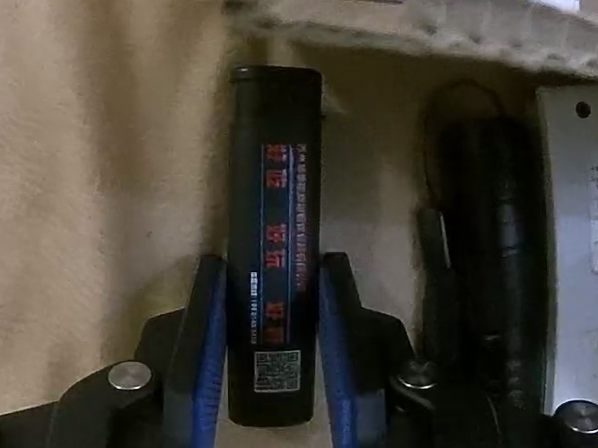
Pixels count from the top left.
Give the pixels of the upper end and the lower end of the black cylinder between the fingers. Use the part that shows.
(278, 66) and (269, 426)
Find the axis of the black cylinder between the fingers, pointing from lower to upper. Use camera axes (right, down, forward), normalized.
(0.03, -0.99, -0.10)
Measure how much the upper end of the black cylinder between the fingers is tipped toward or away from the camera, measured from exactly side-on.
9 degrees toward the camera.
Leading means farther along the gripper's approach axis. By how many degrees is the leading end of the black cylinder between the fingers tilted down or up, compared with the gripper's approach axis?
70 degrees up.
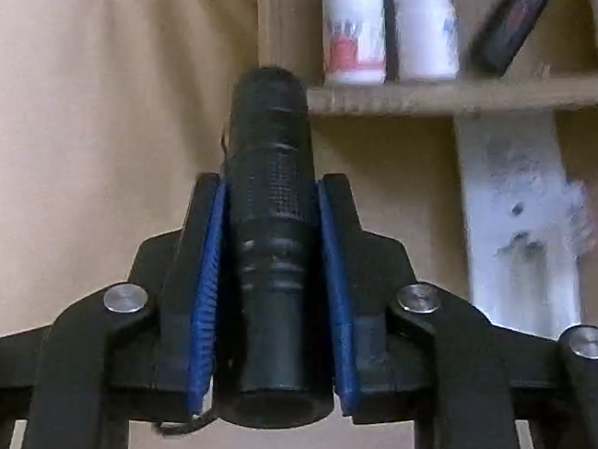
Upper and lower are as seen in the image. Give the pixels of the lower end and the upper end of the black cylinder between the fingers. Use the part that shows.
(281, 427) and (265, 67)
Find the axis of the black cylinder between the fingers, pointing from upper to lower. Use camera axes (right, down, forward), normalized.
(0.07, 0.82, -0.56)
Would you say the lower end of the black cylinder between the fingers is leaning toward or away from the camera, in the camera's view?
Toward the camera.
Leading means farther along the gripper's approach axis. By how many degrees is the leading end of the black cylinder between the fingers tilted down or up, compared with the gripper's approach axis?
22 degrees up.
